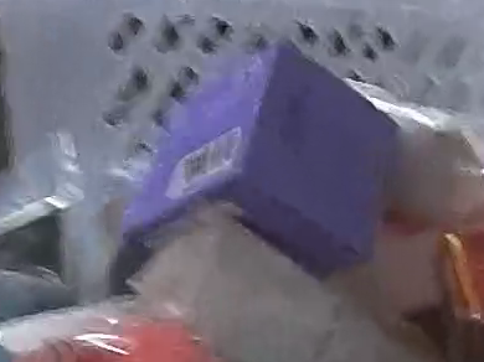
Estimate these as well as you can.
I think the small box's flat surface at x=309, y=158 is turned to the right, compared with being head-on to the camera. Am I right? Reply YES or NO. YES
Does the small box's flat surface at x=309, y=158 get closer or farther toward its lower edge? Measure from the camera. Closer
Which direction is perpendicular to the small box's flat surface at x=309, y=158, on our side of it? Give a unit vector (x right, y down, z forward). x=0.54, y=-0.34, z=-0.77
